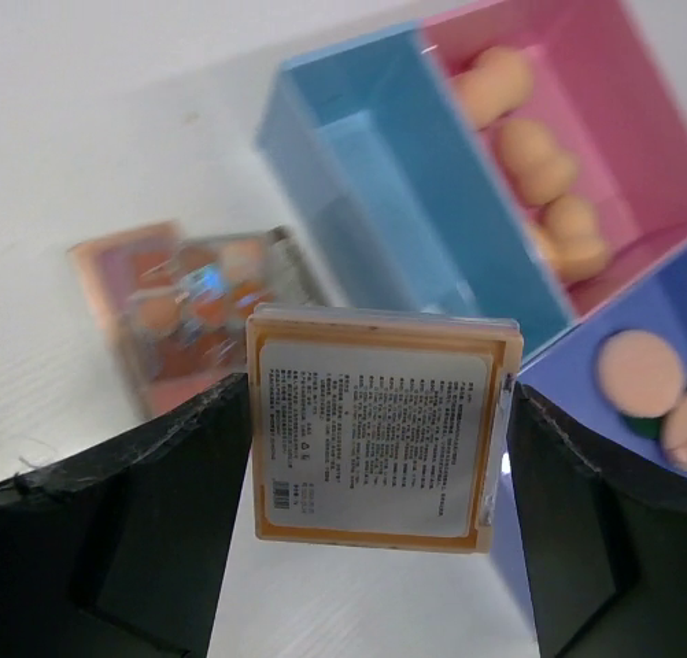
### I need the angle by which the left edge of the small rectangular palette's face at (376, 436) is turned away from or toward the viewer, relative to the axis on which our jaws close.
2° toward.

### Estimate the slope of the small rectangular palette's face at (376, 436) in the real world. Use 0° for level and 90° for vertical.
36°.

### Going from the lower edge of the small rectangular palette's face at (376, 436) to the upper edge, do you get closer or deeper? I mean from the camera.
Closer.

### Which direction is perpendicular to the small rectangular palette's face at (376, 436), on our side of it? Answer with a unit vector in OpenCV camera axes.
x=-0.08, y=0.35, z=-0.93

